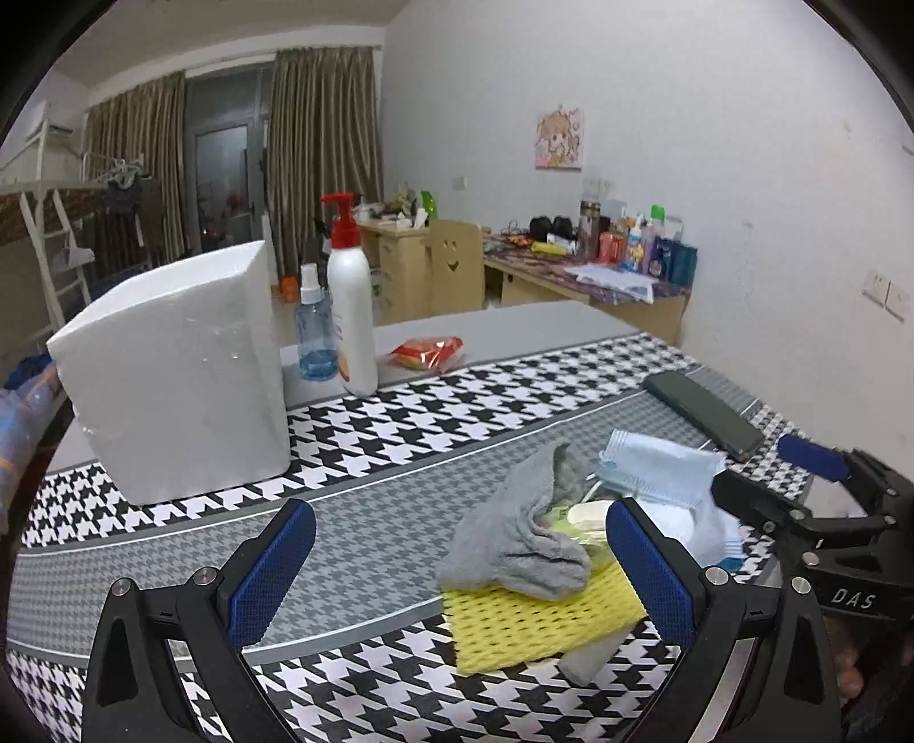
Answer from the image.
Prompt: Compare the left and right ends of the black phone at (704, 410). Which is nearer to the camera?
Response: the right end

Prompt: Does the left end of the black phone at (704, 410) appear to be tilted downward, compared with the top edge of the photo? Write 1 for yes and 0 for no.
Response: 0

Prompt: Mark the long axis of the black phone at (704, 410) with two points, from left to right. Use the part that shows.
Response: (649, 370) and (756, 453)

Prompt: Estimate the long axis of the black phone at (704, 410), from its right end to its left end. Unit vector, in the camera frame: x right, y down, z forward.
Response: x=-0.38, y=-0.47, z=0.80

